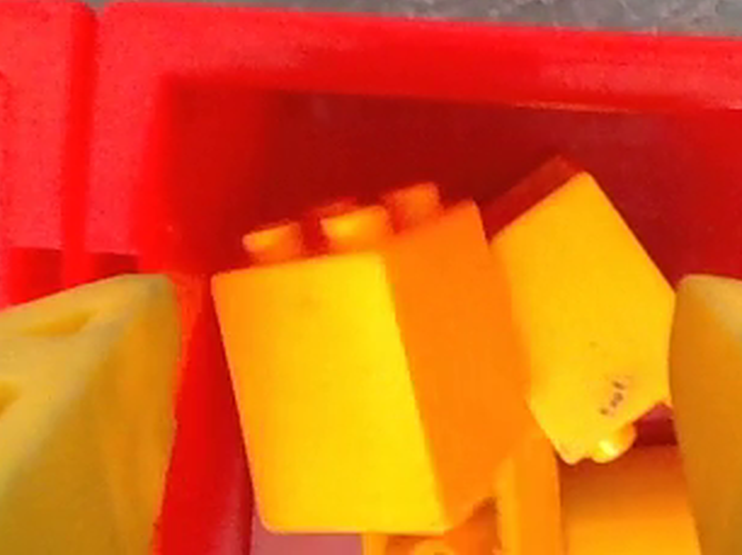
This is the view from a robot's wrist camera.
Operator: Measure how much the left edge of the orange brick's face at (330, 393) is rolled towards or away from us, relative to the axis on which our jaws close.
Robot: away from us by 17 deg
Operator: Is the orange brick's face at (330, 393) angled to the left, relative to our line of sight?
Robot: yes
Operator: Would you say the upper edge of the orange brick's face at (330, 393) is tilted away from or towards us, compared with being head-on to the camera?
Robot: towards us
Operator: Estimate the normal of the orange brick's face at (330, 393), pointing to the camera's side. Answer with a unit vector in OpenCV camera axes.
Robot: x=-0.34, y=0.30, z=-0.89
